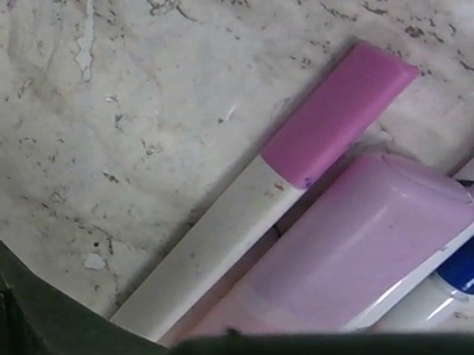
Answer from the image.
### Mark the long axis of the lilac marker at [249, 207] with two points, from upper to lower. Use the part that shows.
[391, 54] and [128, 335]

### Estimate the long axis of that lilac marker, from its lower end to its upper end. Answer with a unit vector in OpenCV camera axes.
[0.59, -0.75, -0.31]

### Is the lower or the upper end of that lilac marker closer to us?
Upper.

